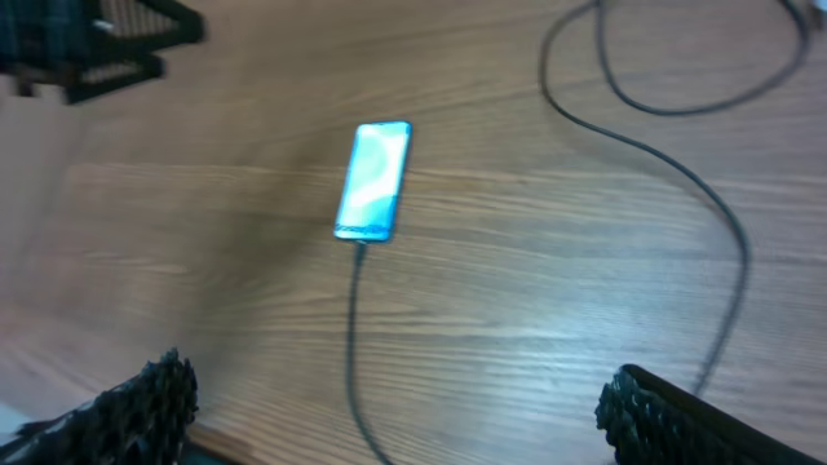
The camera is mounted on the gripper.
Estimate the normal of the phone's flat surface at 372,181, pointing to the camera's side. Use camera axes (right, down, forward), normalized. (-0.39, -0.32, -0.86)
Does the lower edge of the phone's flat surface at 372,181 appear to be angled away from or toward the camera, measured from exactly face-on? Toward.
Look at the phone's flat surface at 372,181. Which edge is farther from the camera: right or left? Left.
